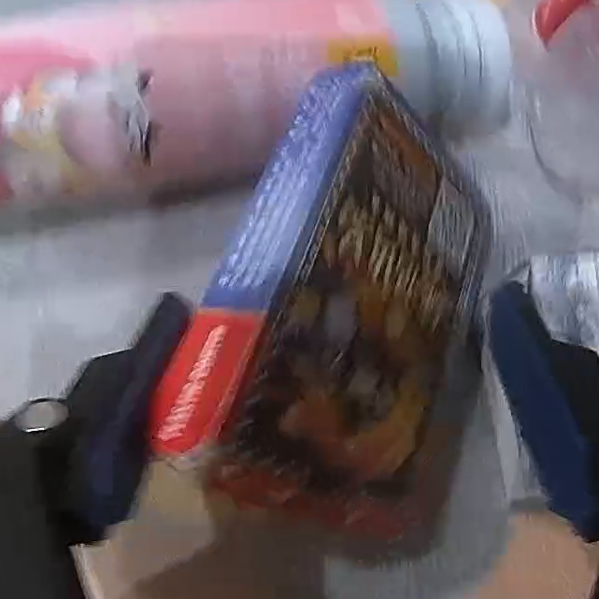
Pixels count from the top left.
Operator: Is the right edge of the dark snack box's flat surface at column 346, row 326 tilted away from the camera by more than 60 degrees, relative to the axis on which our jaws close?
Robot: Nope.
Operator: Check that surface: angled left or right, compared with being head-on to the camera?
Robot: Right.
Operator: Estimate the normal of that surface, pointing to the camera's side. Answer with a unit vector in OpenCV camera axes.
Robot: x=0.72, y=0.00, z=-0.69
